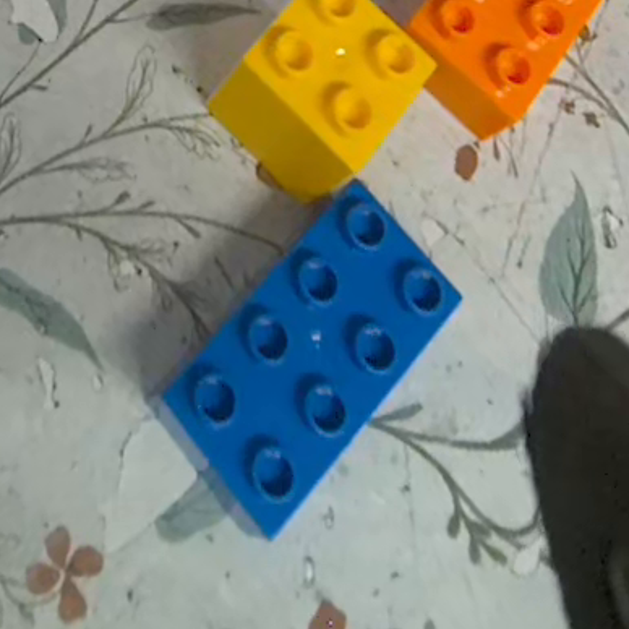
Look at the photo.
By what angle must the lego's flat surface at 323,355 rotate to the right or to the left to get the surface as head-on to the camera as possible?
Turn it 15 degrees left.
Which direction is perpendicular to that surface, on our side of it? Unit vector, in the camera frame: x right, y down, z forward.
(0.26, -0.11, -0.96)
